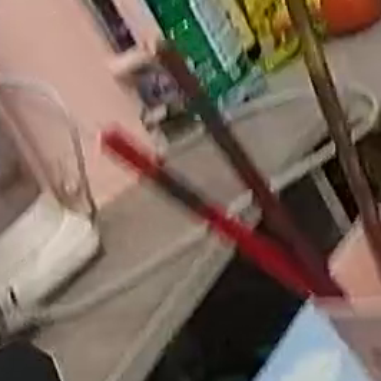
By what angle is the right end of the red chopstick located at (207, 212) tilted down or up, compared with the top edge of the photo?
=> down by 37°
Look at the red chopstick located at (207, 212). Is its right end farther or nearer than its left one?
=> farther
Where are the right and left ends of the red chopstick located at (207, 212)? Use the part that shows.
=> (316, 291) and (102, 131)
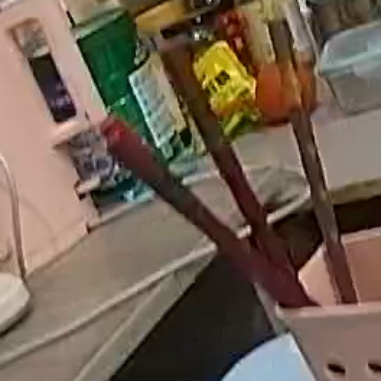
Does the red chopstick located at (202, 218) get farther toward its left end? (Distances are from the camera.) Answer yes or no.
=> no
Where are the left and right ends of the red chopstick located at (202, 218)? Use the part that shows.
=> (101, 125) and (306, 311)
